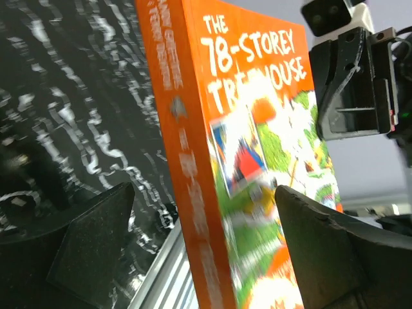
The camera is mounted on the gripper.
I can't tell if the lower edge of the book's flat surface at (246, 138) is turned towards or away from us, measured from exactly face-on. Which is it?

Towards.

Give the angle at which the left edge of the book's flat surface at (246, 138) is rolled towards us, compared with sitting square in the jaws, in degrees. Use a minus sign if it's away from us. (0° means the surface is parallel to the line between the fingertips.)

43

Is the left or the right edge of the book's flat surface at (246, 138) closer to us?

Left.

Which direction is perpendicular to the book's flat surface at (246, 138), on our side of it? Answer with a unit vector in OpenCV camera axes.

[0.68, -0.07, -0.73]

